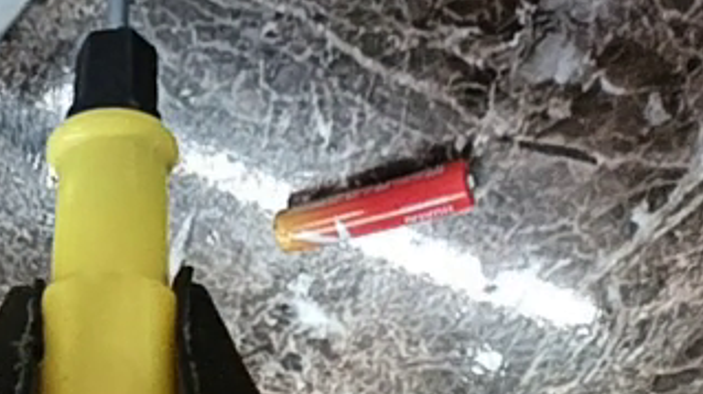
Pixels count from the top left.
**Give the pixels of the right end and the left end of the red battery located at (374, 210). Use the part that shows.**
(473, 183) and (275, 232)

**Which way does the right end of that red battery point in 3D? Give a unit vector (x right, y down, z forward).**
[0.93, -0.22, -0.29]

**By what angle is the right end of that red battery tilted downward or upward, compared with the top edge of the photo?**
14° up

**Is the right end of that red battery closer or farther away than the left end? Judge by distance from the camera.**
closer

